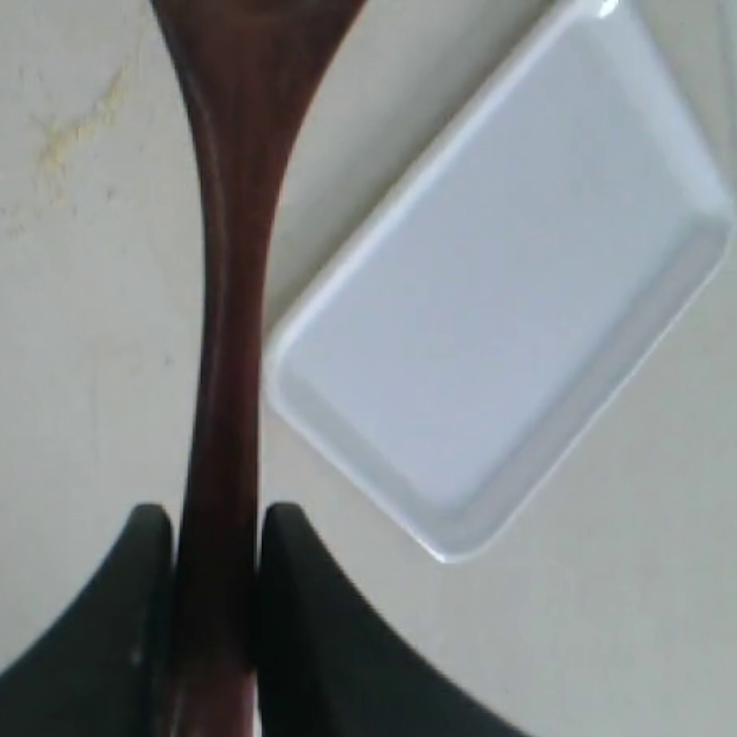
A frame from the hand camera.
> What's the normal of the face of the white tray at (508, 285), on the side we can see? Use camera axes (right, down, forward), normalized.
[0.59, 0.27, -0.76]
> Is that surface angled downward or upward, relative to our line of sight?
Down
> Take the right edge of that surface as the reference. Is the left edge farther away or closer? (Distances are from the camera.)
Closer
